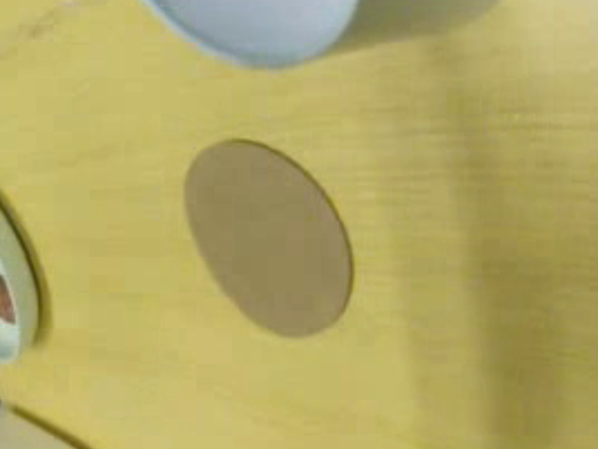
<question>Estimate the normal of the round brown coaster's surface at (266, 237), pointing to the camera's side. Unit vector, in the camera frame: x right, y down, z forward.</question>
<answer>(-0.63, 0.35, -0.70)</answer>
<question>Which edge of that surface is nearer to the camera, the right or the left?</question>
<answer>right</answer>
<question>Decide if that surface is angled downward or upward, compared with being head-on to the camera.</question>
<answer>down</answer>
